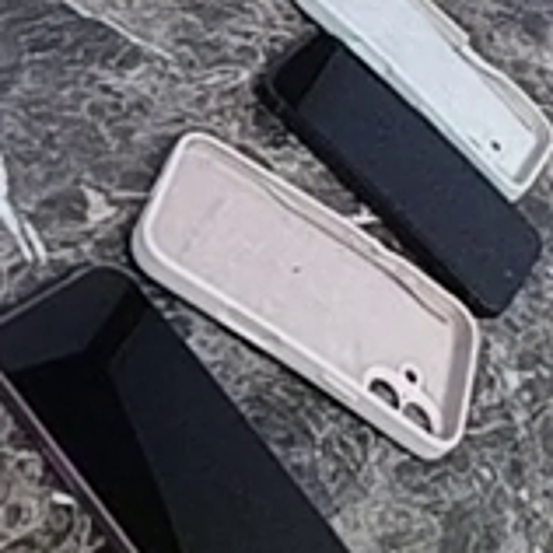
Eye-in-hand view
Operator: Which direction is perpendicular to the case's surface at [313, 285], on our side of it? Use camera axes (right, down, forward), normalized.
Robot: x=0.52, y=-0.53, z=-0.67
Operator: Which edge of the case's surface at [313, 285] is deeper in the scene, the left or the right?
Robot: Right
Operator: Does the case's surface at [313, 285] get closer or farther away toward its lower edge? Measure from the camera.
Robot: Closer
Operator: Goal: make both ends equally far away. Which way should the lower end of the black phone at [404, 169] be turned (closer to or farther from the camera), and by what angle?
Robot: Turn it 2 degrees farther from the camera
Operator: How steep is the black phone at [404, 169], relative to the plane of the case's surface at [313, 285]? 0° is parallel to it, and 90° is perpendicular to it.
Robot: 1 degree
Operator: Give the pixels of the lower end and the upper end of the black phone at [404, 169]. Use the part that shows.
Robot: [518, 293] and [285, 51]
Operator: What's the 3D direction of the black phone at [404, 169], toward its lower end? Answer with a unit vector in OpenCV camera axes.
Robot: x=0.69, y=0.72, z=-0.06
